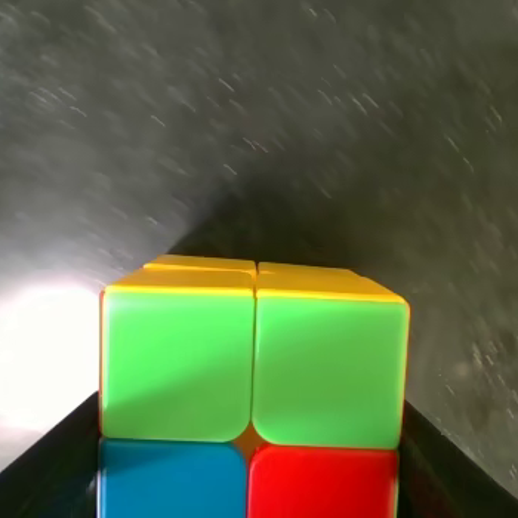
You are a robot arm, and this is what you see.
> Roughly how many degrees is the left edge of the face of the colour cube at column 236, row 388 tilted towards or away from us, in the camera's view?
0 deg
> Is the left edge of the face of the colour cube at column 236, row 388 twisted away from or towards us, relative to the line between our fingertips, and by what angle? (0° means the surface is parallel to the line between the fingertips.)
towards by 2 deg
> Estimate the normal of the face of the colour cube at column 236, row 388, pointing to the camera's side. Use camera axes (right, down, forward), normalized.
x=0.05, y=0.02, z=-1.00
